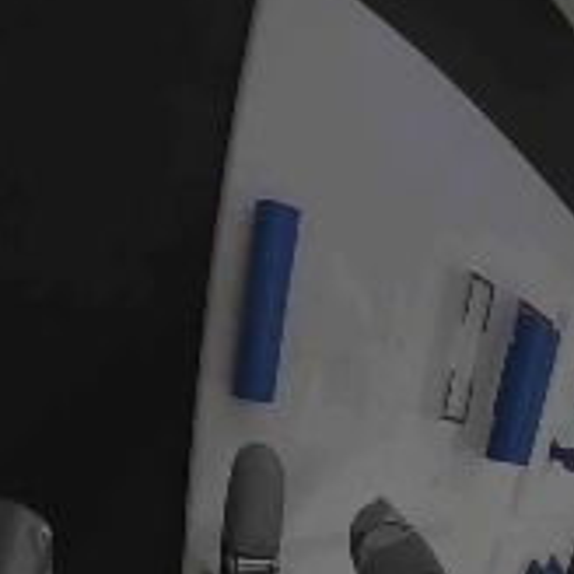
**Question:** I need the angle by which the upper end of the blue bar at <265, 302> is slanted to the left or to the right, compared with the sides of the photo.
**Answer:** 7 deg right

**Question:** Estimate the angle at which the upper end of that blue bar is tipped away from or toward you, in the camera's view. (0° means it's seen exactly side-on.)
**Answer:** 1 deg away

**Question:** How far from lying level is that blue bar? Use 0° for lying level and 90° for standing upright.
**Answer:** 1 deg

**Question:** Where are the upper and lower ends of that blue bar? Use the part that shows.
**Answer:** <278, 201> and <254, 401>

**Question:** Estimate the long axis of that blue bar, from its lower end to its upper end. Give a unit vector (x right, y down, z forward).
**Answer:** (0.15, -0.99, 0.05)

